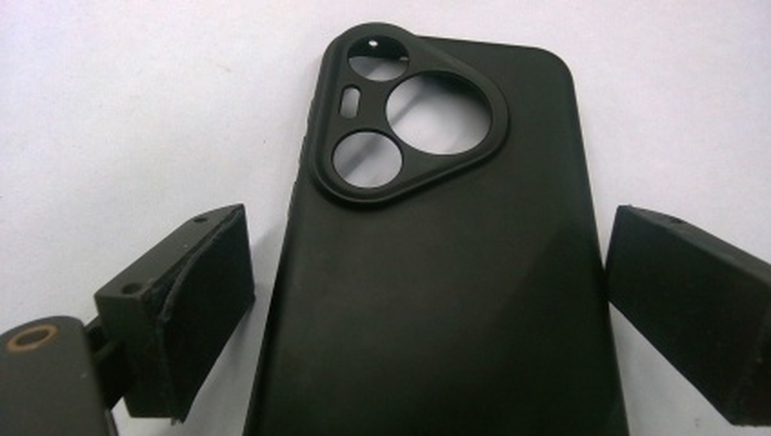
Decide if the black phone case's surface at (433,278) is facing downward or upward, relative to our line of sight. up
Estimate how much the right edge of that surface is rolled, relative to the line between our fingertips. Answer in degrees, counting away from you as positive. 2
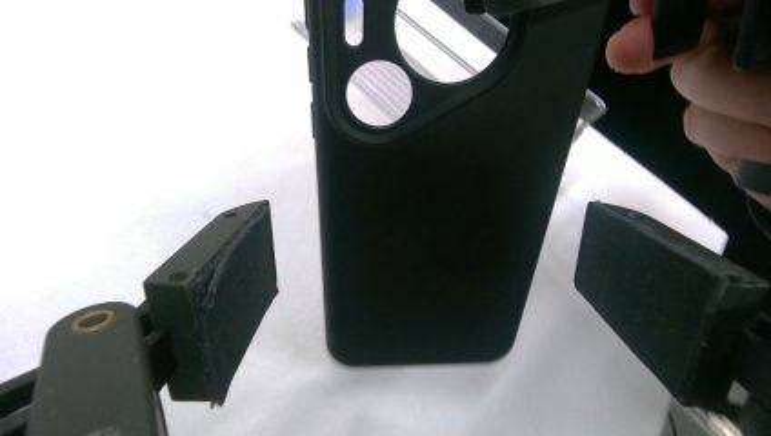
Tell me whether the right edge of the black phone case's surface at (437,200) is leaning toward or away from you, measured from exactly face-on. away
